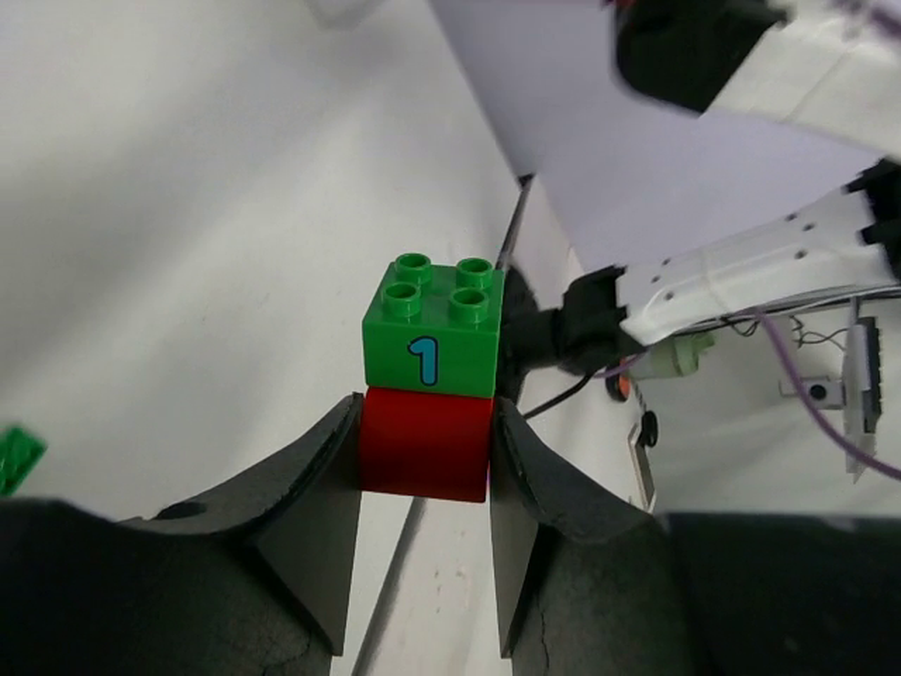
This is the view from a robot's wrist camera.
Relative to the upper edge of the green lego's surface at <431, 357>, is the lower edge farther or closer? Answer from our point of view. farther
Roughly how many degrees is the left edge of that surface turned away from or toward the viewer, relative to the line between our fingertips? away by 6°
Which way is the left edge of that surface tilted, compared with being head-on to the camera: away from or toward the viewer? away
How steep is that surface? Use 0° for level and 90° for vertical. 76°
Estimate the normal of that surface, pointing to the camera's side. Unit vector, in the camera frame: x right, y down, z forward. (-0.12, 0.53, -0.84)
